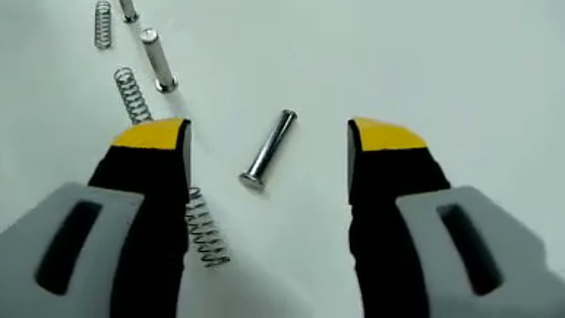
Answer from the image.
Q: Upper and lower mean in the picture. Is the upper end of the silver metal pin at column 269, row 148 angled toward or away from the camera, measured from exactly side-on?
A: Away from the camera
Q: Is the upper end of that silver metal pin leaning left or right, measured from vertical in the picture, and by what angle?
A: Right by 30 degrees
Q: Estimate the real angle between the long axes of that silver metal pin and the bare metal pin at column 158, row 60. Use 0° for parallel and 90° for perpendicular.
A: 86 degrees
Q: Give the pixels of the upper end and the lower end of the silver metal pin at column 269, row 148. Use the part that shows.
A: column 290, row 110 and column 247, row 185
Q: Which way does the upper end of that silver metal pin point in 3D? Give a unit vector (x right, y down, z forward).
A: (0.41, -0.82, 0.39)
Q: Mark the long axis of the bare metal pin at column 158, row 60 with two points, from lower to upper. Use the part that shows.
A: column 170, row 92 and column 147, row 28
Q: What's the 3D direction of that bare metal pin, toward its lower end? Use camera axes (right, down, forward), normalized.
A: (-0.07, 0.33, 0.94)
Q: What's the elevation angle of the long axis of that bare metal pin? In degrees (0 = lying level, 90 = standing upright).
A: 90 degrees
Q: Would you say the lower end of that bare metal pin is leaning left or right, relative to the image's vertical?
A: Right
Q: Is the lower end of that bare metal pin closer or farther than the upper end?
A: Farther
